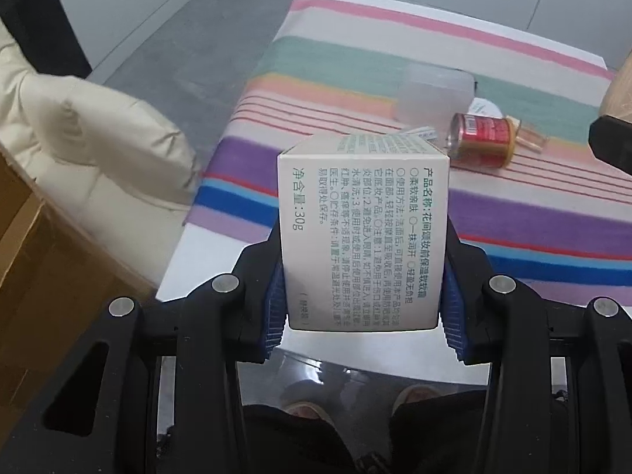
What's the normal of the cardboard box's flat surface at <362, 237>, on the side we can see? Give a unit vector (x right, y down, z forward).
(-0.14, 0.36, -0.92)
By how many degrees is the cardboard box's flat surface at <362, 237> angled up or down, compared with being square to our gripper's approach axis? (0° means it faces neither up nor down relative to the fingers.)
up by 12°
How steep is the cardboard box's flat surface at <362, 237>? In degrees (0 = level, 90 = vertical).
42°
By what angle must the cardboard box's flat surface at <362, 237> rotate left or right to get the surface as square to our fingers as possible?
turn it right by 2°
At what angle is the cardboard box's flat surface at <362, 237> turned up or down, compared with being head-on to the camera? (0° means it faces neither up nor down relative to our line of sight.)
down by 21°
